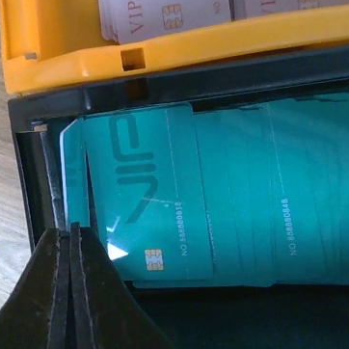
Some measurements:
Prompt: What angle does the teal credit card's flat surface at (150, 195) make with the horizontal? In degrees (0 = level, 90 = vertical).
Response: 1 degree

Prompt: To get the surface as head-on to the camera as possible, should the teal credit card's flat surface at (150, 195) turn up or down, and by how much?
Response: Turn it 13 degrees up

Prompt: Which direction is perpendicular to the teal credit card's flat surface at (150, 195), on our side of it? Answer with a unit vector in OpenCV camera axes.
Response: [0.07, 0.18, -0.98]

